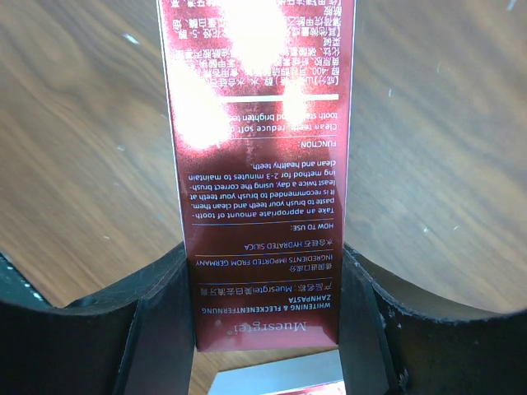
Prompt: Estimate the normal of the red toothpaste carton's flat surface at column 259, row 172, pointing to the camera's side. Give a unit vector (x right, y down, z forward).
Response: [0.02, 0.27, -0.96]

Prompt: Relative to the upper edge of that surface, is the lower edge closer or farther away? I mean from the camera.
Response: Farther away

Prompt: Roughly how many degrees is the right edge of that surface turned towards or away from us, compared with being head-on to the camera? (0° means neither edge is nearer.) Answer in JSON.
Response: {"direction": "none", "degrees": 0}

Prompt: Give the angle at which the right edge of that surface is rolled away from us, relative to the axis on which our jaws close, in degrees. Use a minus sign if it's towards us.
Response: 2

